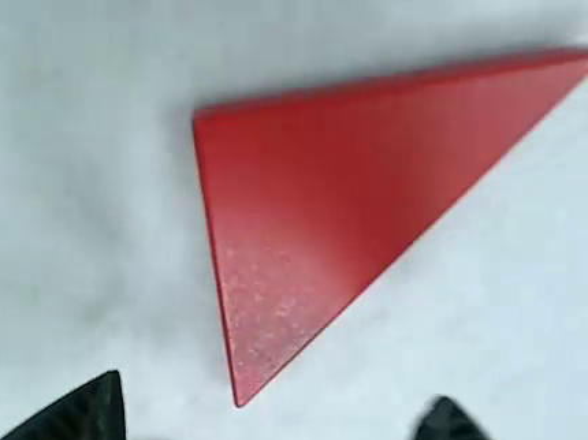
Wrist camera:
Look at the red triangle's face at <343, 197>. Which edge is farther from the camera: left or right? the right edge
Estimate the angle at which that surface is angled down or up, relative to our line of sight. down by 17 deg
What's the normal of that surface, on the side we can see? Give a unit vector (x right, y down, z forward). [0.11, 0.32, -0.94]
